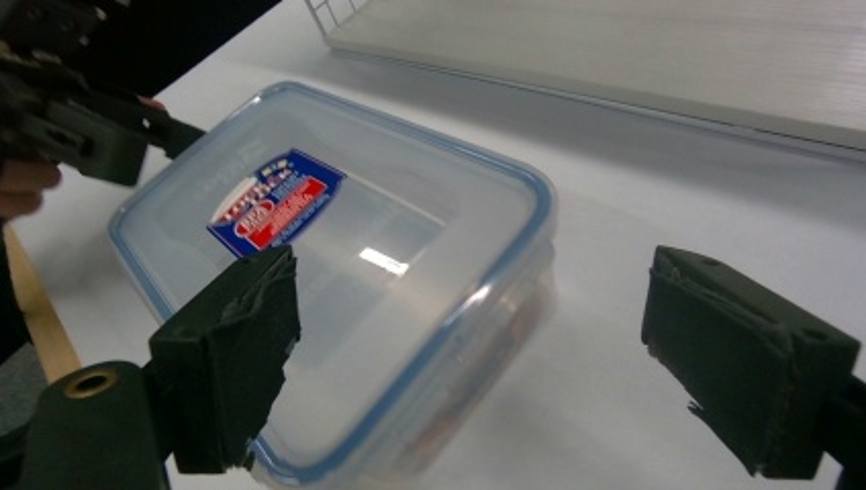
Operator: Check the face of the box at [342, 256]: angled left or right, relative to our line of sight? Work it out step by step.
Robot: Normal (right, down, forward): (-0.30, -0.55, -0.78)
Result: left
